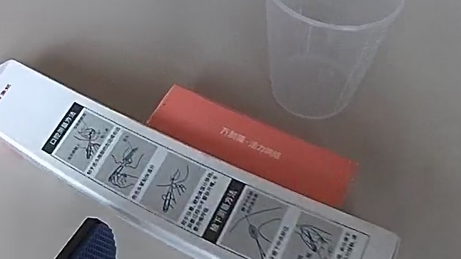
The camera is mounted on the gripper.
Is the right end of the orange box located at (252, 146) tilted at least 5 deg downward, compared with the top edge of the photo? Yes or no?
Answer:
yes
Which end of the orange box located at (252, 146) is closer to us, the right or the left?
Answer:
right
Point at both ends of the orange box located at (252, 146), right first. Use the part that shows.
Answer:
(351, 188) and (154, 102)
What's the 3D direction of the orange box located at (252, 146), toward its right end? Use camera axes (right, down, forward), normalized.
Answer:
(0.89, 0.39, -0.25)
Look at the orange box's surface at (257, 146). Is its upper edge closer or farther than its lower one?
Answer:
farther
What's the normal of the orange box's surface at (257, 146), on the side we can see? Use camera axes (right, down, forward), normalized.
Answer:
(-0.03, -0.50, -0.87)
